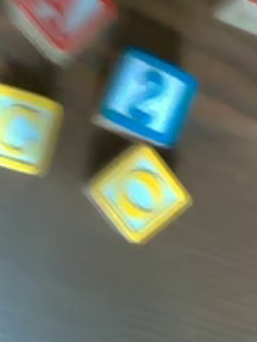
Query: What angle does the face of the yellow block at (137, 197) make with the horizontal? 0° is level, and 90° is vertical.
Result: 2 degrees.
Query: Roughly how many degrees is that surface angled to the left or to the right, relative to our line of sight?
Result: Right by 11 degrees.
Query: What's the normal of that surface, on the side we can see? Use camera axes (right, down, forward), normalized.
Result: x=0.18, y=0.04, z=-0.98
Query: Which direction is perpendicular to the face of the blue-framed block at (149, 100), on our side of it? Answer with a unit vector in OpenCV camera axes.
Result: x=0.21, y=0.00, z=-0.98
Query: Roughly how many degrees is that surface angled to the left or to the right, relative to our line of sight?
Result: Right by 14 degrees.
